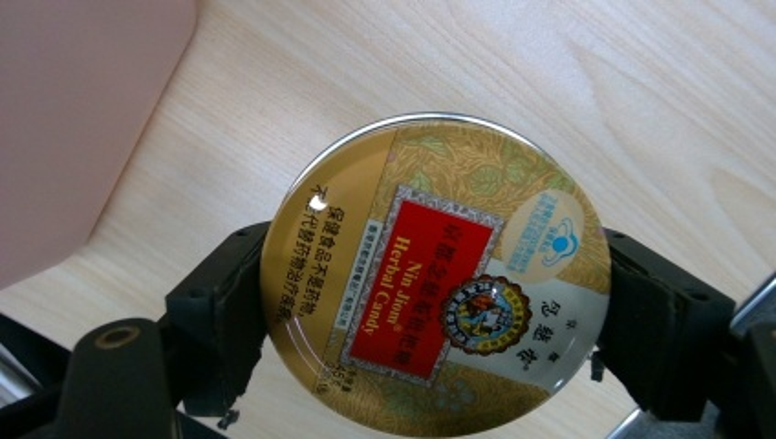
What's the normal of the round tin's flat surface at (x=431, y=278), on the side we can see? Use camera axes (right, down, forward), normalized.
[-0.02, 0.25, -0.97]

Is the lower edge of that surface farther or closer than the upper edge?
farther

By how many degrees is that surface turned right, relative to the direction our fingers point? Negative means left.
-2

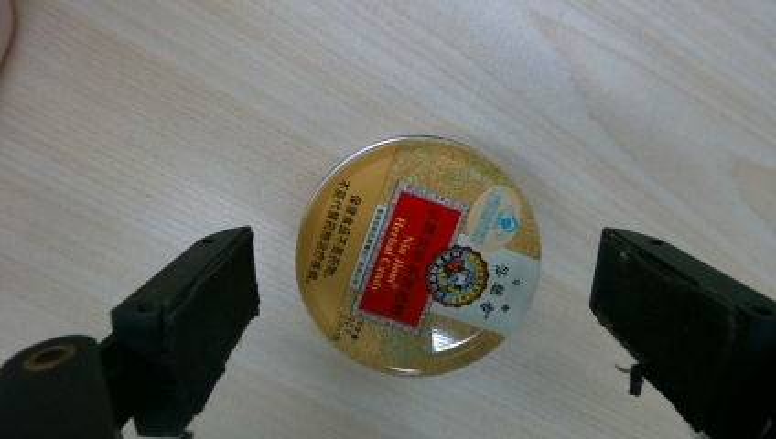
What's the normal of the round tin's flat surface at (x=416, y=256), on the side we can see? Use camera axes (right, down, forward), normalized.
[0.06, 0.16, -0.99]

